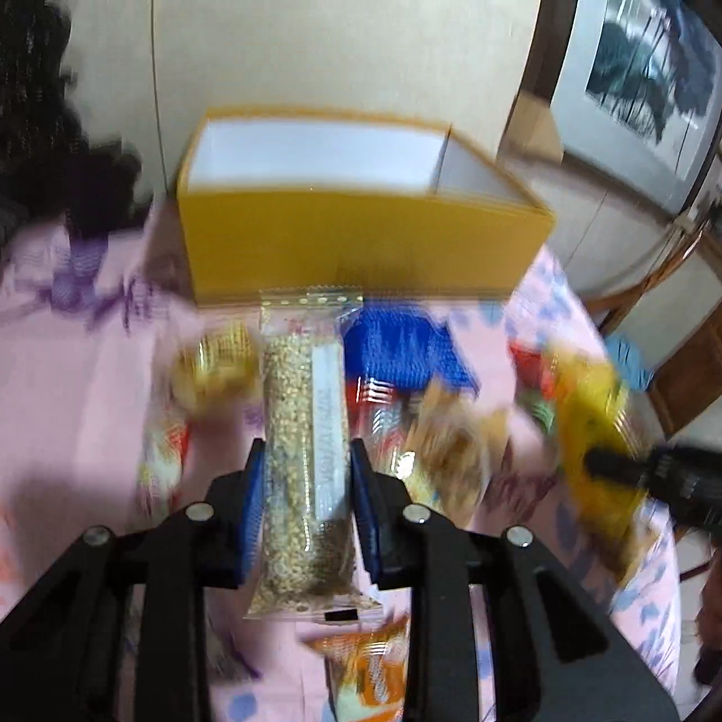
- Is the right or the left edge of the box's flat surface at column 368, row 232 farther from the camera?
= right
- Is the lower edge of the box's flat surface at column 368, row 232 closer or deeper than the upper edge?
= deeper
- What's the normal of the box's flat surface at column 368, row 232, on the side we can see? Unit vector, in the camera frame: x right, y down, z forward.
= [0.22, 0.83, -0.52]
